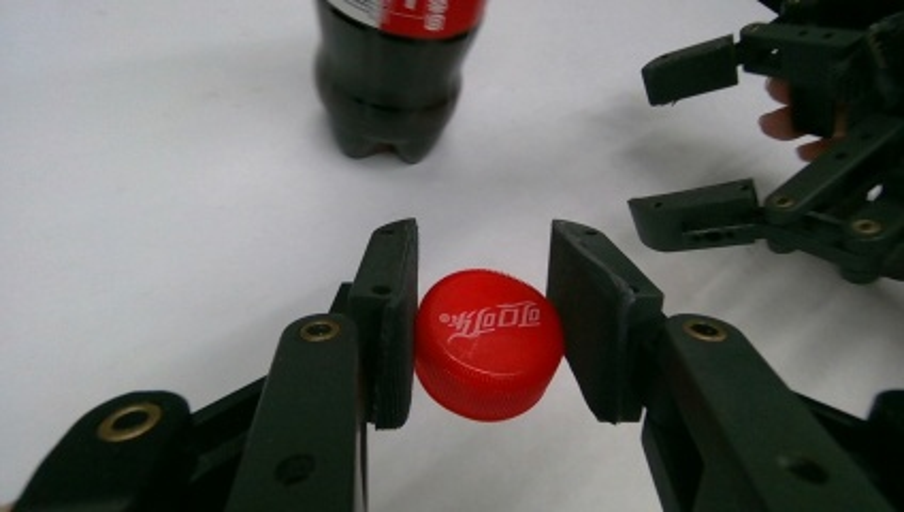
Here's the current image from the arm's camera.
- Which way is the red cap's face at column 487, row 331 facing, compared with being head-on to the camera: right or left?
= right
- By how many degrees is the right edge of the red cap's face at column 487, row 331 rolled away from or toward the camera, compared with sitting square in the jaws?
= 7° away from the camera
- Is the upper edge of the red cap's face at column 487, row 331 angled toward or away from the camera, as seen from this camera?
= away from the camera
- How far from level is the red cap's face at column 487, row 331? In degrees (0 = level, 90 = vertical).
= 12°
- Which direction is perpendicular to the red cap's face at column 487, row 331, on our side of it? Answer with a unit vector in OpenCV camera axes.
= [0.11, -0.67, -0.73]
